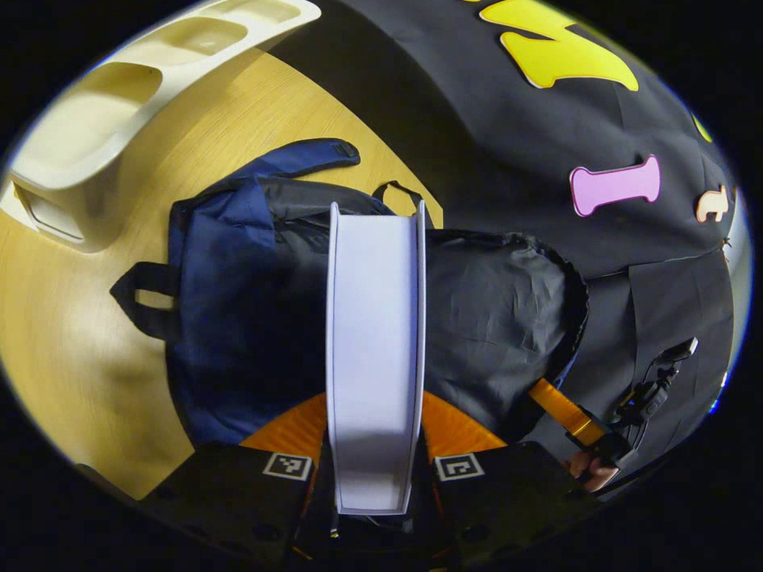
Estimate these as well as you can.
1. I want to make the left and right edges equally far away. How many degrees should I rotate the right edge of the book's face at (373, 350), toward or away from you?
0 deg
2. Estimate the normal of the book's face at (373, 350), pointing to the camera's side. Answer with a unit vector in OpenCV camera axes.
(0.03, -0.07, -1.00)
